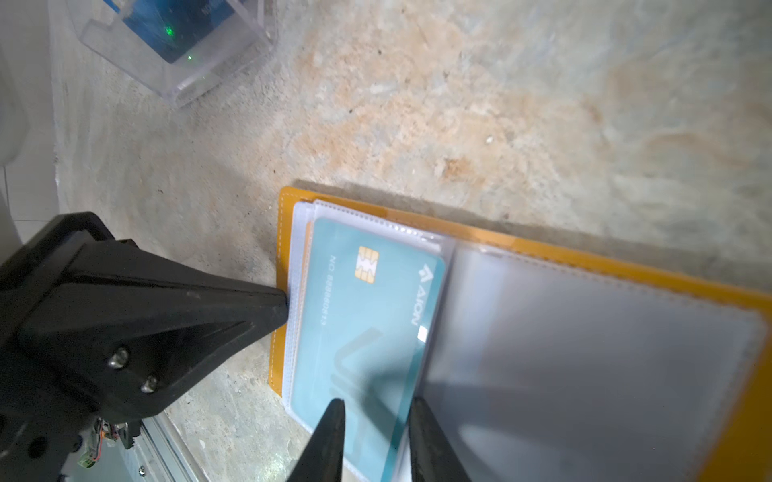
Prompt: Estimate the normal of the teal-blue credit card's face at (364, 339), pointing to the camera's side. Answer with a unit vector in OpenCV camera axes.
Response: (-0.51, 0.05, -0.86)

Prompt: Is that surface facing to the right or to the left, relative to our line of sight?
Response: to the left

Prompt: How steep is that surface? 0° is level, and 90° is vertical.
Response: 1 deg

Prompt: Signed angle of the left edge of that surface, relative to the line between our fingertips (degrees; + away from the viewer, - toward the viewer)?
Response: 34

